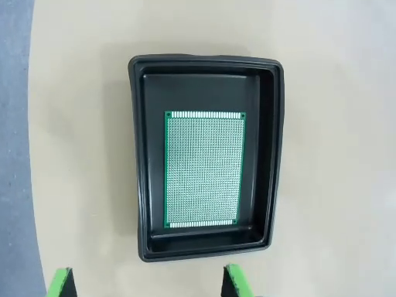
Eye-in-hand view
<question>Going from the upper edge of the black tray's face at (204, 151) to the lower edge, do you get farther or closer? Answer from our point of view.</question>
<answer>Farther.</answer>
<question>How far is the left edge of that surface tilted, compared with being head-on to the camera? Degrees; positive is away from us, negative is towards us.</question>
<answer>-15</answer>
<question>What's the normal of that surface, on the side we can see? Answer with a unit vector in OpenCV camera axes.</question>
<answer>x=0.23, y=0.20, z=-0.95</answer>
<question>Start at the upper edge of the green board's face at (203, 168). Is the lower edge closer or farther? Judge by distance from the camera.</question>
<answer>Farther.</answer>
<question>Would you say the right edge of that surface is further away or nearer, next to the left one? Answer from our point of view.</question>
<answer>Further away.</answer>
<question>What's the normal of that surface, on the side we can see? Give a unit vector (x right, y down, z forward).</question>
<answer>x=0.23, y=0.20, z=-0.95</answer>
